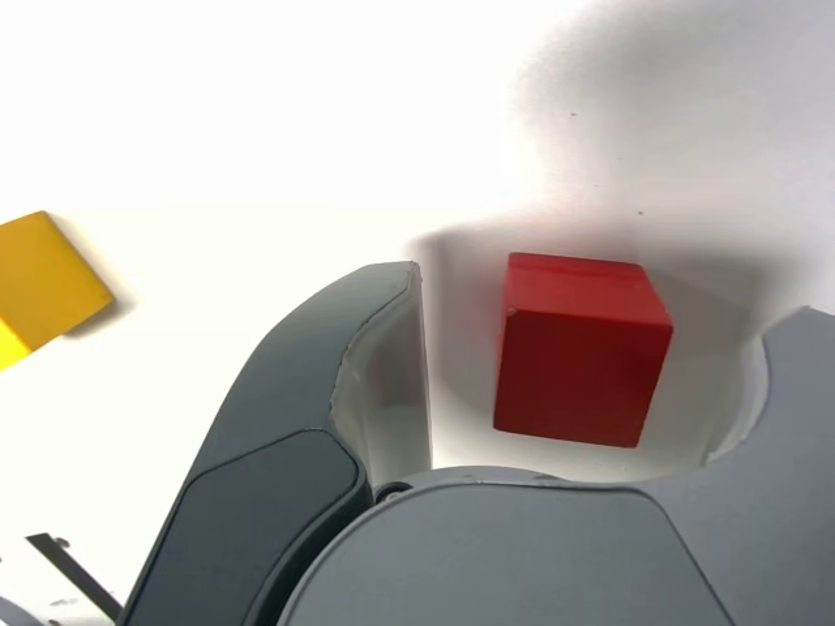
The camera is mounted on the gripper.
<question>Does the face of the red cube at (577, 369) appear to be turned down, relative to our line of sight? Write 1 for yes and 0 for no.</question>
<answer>1</answer>
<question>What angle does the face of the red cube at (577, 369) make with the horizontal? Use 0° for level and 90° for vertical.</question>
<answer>2°.</answer>
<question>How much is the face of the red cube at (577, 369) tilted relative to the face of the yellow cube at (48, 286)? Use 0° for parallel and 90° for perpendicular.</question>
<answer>87°.</answer>
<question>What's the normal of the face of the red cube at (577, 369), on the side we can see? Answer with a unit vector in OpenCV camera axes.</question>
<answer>[-0.17, 0.43, -0.89]</answer>
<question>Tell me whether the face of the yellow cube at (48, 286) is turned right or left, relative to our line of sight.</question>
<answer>Right.</answer>
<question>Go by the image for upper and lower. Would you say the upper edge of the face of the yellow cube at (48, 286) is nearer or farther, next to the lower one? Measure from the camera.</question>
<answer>Farther.</answer>
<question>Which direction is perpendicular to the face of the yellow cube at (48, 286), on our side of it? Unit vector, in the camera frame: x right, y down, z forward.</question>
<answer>[0.86, -0.34, -0.38]</answer>
